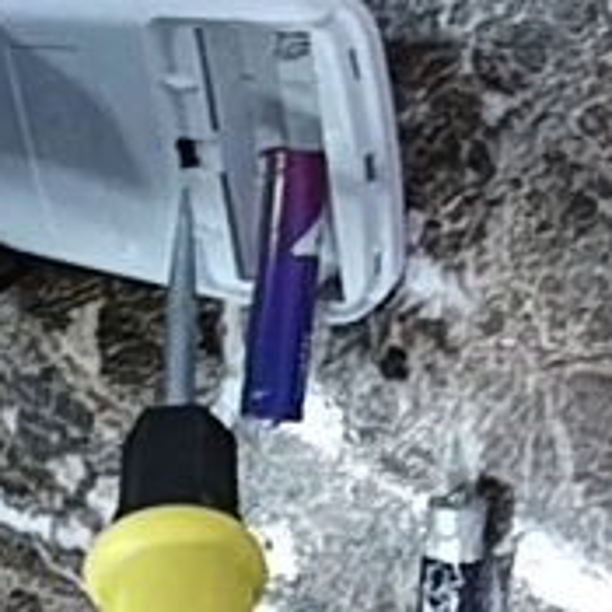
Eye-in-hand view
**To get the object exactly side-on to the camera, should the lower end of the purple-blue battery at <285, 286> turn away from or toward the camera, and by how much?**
Turn it away from the camera by 2 degrees.

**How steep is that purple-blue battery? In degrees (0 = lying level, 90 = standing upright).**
8 degrees.

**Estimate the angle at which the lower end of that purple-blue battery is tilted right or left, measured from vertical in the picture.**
Left by 7 degrees.

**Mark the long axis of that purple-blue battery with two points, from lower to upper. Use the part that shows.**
<267, 422> and <303, 150>

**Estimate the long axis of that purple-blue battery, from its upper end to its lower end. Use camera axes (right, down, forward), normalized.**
x=-0.13, y=0.99, z=-0.02

